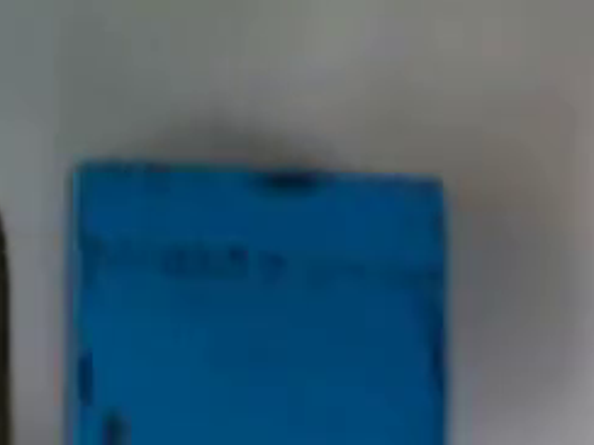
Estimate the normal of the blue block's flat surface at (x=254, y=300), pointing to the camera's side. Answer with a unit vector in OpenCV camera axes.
[0.16, 0.00, -0.99]
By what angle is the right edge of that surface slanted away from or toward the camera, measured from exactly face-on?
7 deg away
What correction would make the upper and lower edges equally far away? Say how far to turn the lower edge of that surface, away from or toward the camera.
turn it 3 deg toward the camera
